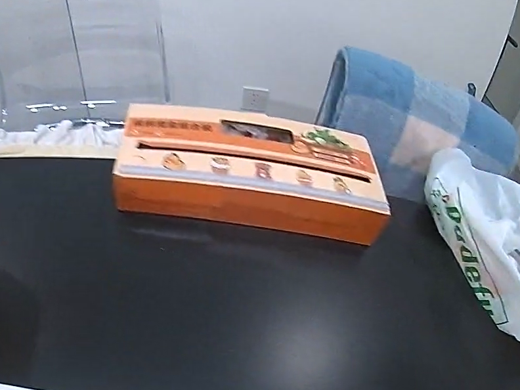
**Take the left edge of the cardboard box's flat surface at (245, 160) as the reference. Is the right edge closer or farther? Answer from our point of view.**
farther

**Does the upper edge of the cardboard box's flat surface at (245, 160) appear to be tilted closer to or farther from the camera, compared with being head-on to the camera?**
farther

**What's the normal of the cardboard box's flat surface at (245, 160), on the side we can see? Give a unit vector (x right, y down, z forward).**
x=0.21, y=-0.64, z=-0.74

